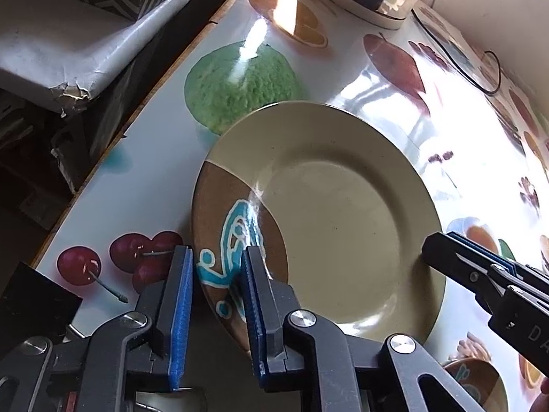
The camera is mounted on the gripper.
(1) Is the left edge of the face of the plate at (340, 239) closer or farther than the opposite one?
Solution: closer
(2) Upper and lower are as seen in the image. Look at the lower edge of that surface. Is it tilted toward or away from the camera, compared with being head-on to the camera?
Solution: toward the camera
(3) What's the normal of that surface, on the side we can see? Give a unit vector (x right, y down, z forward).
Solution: x=0.37, y=-0.35, z=-0.86
